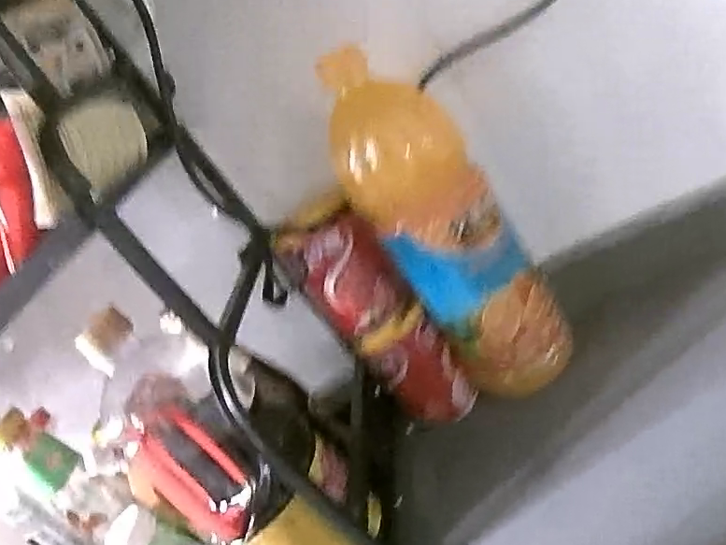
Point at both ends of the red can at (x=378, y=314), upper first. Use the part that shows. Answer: (x=300, y=208) and (x=457, y=421)
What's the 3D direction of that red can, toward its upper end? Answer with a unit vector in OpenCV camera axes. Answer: x=-0.58, y=-0.79, z=-0.21
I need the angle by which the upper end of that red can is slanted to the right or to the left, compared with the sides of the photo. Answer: to the left by 36°
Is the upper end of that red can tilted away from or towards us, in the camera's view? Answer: towards us
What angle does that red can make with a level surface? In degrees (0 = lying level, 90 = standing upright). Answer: 82°
